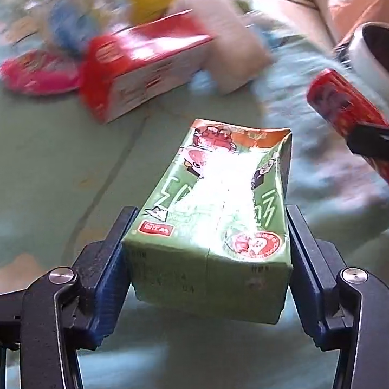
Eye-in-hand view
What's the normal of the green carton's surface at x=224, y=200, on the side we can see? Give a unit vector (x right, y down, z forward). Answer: [-0.07, -0.78, -0.63]
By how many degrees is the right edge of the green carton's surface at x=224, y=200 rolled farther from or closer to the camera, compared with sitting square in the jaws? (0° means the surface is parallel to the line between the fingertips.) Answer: closer by 4°
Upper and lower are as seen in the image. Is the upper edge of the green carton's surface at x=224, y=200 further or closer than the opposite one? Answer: further
